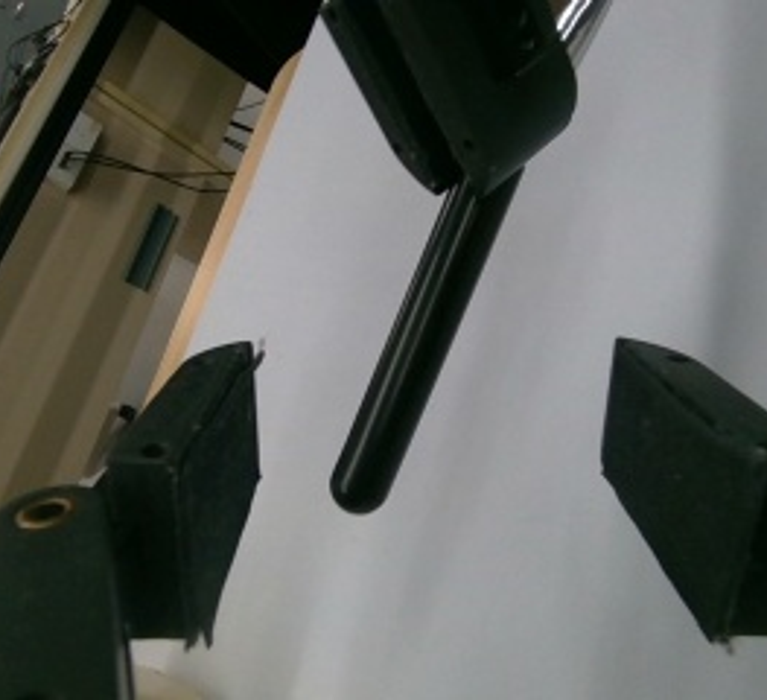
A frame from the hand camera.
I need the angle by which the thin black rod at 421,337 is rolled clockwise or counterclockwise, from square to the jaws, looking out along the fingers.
23 deg clockwise
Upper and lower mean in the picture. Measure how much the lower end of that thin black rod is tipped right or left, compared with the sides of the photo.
22 deg left
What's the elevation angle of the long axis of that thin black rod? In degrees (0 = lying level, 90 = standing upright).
8 deg
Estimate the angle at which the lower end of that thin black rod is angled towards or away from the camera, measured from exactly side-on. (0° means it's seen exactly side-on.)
1 deg away
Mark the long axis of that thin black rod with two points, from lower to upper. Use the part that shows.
349,510 and 494,160
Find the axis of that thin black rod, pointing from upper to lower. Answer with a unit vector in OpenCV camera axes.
(-0.38, 0.92, 0.05)
